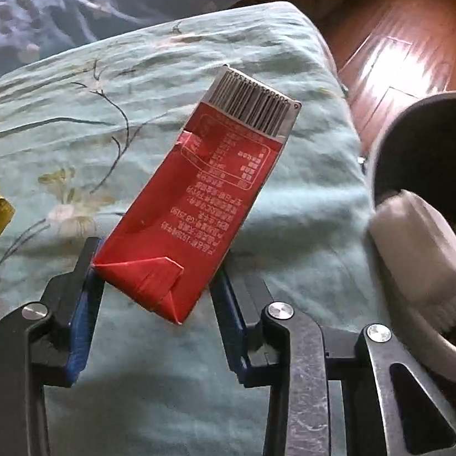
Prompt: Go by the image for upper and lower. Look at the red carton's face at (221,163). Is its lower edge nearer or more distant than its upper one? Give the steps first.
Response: Normal (right, down, forward): [-0.05, -0.18, -0.98]
Result: nearer

